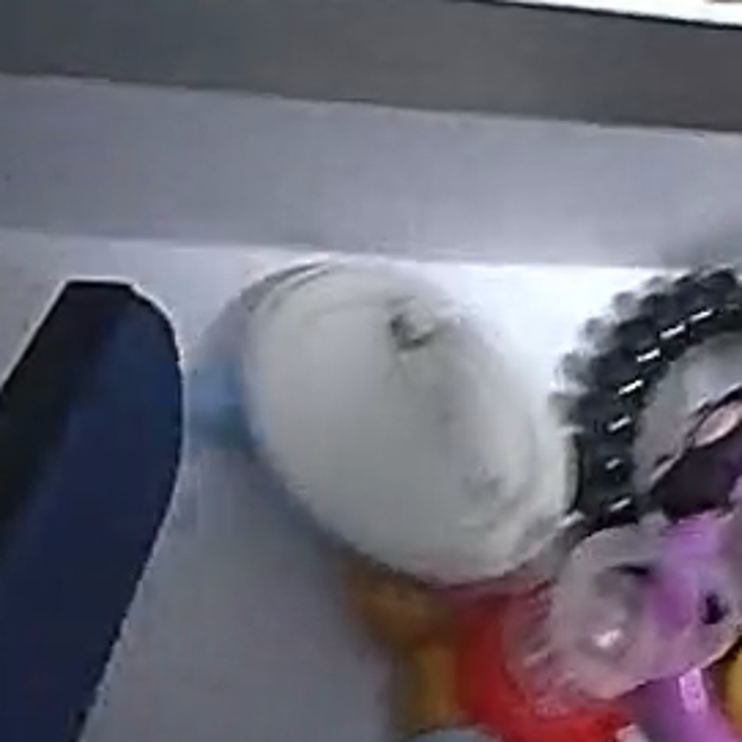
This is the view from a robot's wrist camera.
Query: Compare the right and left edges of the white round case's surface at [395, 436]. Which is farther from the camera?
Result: the right edge
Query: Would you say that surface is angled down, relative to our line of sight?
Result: no
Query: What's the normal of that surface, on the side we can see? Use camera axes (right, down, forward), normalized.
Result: (0.42, -0.50, -0.76)
